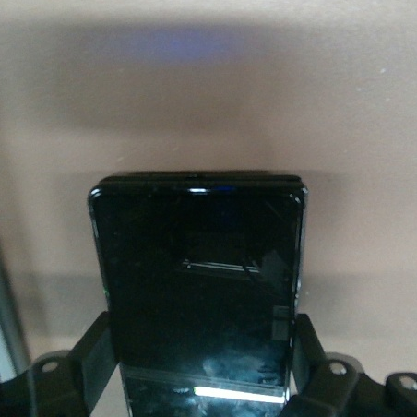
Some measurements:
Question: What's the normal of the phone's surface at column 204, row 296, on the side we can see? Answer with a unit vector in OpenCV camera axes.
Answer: x=-0.13, y=0.37, z=-0.92

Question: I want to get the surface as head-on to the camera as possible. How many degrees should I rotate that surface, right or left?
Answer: turn it 10 deg right

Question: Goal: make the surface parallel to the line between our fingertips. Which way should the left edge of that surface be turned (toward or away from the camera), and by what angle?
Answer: turn it 5 deg toward the camera

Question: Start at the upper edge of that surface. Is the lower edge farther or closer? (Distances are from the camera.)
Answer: farther

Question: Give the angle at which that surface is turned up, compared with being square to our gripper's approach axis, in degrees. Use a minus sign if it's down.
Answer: -14

